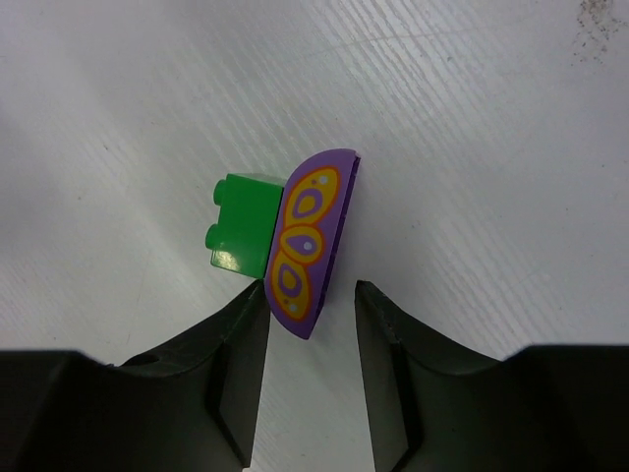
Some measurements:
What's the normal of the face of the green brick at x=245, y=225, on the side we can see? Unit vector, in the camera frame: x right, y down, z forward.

x=-0.18, y=0.13, z=-0.97

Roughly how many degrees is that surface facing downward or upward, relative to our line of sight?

7° down.

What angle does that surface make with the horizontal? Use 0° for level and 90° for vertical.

2°.

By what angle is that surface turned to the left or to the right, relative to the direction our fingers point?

13° left.

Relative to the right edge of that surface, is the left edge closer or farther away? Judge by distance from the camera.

Farther away.

